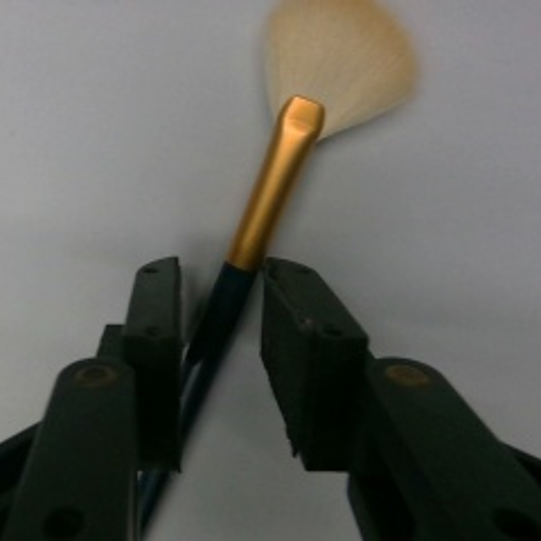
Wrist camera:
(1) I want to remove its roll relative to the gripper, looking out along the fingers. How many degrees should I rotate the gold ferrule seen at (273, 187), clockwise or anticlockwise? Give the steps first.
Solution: Ends: upper (309, 100); lower (238, 267)
Axis, lower to upper (right, down, forward): [0.39, -0.90, -0.20]
Fingers: [-0.18, -0.31, 0.93]
Result: Turn it 20 degrees anticlockwise
